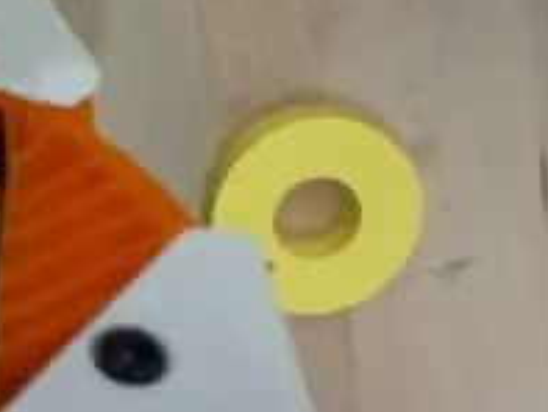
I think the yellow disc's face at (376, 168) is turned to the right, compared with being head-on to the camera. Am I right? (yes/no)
yes
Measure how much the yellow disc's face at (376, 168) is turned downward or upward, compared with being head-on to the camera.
21 deg downward
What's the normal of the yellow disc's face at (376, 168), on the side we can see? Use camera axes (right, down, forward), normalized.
x=0.32, y=0.37, z=-0.87
